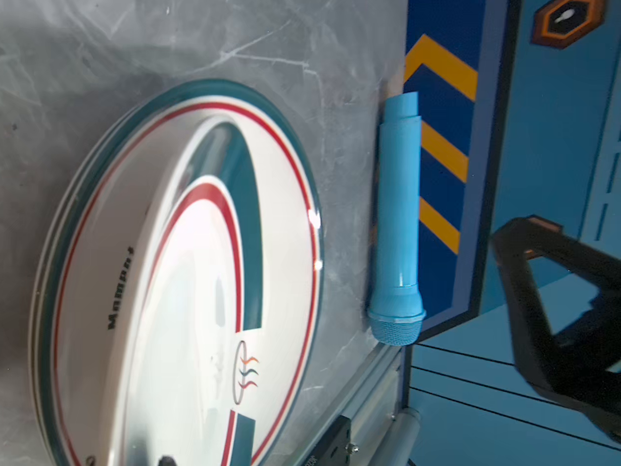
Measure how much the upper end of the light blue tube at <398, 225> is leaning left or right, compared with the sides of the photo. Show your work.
Ends: upper <401, 94>; lower <395, 345>
Result: 1° right
